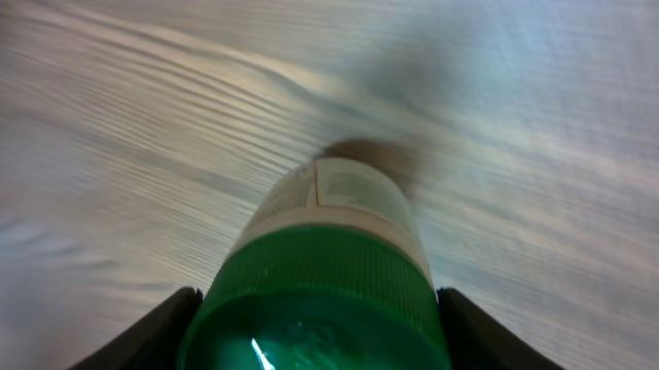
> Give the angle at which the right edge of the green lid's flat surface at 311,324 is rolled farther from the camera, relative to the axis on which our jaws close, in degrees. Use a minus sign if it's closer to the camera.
-5
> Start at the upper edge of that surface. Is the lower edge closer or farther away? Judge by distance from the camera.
farther away
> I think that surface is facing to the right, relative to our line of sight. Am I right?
no
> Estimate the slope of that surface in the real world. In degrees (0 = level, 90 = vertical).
10°
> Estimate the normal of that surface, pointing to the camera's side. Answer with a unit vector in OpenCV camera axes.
[-0.08, 0.30, -0.95]
